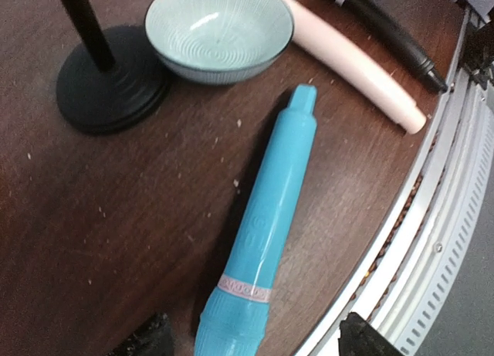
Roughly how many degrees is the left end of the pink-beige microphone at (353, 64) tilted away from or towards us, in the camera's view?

7 deg towards

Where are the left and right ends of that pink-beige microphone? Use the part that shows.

(279, 8) and (419, 130)

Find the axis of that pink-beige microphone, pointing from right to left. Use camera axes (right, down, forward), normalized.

[-0.80, -0.60, -0.07]

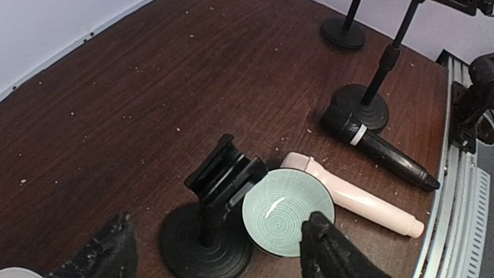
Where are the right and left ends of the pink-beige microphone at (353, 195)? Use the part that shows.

(420, 235) and (287, 155)

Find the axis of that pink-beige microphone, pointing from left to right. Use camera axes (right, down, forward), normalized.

[0.84, 0.55, -0.06]

